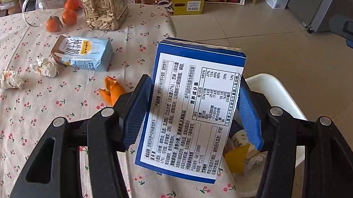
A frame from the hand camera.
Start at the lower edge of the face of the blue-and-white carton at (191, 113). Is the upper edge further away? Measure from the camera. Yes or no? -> No
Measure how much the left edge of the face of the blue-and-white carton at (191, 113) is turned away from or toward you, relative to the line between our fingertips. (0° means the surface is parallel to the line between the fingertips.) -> 5 degrees away
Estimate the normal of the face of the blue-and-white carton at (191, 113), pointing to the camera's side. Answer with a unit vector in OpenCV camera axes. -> [-0.17, 0.07, -0.98]
